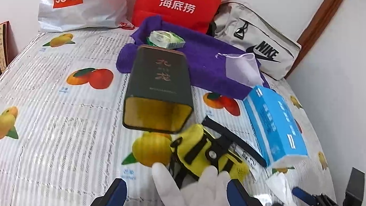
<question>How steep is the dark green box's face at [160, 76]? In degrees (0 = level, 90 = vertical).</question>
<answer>2°.</answer>
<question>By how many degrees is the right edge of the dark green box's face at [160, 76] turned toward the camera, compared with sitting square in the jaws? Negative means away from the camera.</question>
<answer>-16</answer>
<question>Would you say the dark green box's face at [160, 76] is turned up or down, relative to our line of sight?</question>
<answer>Up.</answer>
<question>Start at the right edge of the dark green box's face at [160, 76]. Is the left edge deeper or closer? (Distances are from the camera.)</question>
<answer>Closer.</answer>
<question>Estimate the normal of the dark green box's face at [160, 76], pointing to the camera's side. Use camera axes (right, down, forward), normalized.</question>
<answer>[0.32, -0.65, -0.69]</answer>
